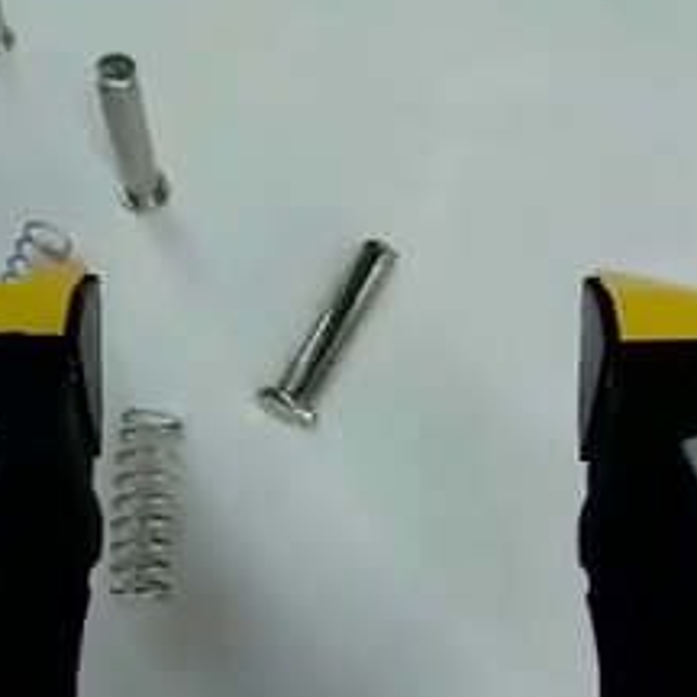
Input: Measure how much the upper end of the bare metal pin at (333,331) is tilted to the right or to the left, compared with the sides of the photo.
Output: To the right by 31 degrees.
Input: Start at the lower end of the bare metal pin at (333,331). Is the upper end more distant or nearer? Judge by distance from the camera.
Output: More distant.
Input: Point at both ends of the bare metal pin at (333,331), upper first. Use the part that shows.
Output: (384,244) and (279,417)
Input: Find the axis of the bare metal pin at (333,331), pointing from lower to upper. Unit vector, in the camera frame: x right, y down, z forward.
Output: (0.47, -0.85, 0.23)
